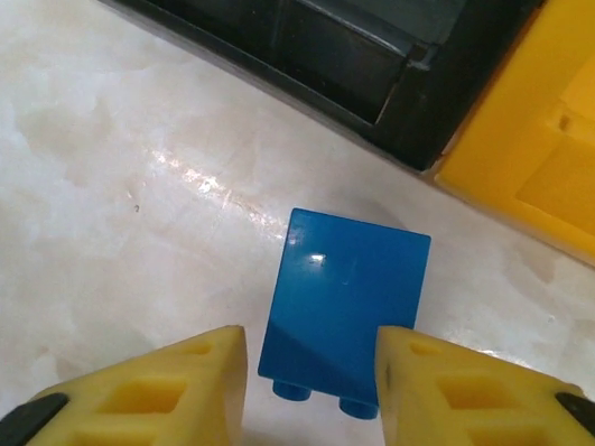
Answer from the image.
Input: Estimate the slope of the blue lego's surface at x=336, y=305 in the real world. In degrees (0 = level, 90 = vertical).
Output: 4°
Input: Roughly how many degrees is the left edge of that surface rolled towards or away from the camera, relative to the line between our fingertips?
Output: away from the camera by 5°
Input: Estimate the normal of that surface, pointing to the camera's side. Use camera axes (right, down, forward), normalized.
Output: (-0.12, -0.07, -0.99)
